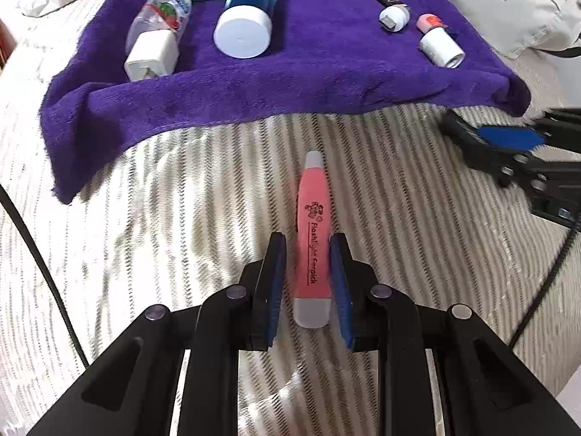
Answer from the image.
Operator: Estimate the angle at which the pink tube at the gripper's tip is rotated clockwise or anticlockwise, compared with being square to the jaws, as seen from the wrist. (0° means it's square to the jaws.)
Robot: 2° clockwise.
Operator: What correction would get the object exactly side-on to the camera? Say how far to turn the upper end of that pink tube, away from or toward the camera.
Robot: Turn it 10° toward the camera.
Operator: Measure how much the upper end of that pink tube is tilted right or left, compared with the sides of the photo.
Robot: 1° right.
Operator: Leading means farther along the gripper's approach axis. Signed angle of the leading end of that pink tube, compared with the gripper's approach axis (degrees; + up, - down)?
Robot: 52
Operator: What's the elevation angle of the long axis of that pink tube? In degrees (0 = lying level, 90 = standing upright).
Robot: 2°.
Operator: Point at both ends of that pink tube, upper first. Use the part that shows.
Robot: [314, 151] and [310, 328]
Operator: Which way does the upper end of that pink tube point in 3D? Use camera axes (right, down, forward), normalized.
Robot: x=0.05, y=-0.97, z=0.23
